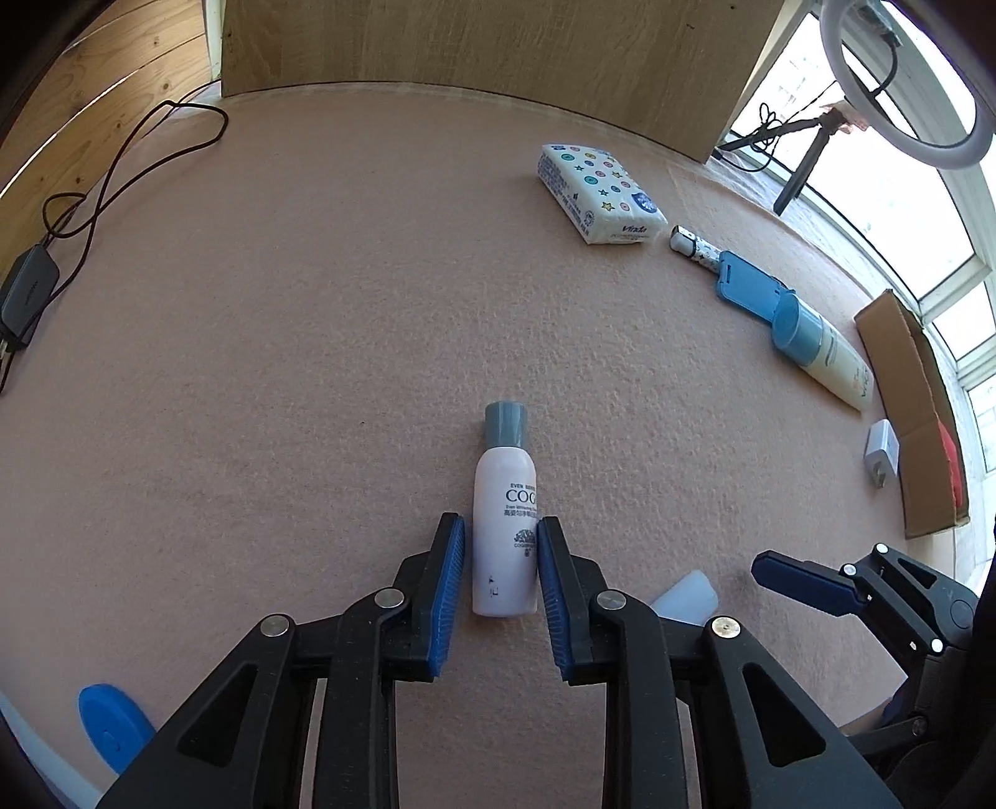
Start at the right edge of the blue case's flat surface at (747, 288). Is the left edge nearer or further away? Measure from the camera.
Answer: Nearer.
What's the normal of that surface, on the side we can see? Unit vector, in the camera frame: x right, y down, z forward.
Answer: (0.14, 0.02, -0.99)
